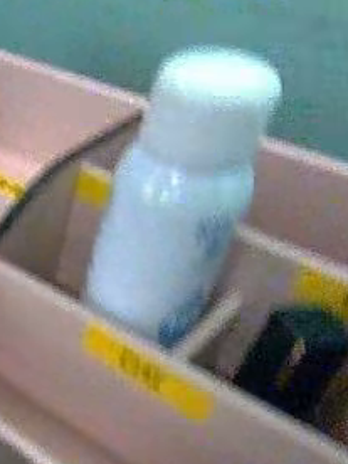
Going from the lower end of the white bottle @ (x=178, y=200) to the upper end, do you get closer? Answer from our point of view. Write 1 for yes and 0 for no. 1
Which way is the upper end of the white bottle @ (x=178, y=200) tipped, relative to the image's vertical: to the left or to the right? Right
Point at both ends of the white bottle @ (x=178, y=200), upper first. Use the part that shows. (x=229, y=49) and (x=133, y=336)
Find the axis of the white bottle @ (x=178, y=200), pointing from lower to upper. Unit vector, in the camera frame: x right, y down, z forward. x=0.25, y=-0.86, z=-0.45
